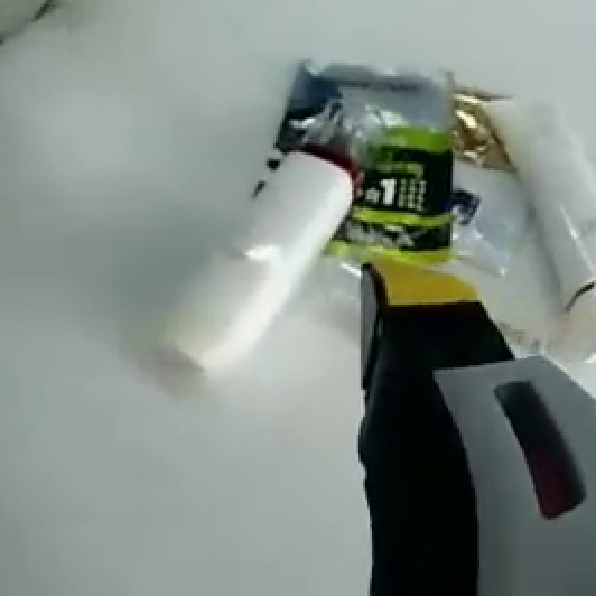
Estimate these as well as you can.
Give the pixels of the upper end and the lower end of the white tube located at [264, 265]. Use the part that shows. [336, 163] and [185, 361]
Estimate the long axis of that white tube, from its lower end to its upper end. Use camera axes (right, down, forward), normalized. (0.53, -0.79, 0.33)
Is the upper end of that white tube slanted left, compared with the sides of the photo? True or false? False.
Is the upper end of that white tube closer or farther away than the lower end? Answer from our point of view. Farther away.
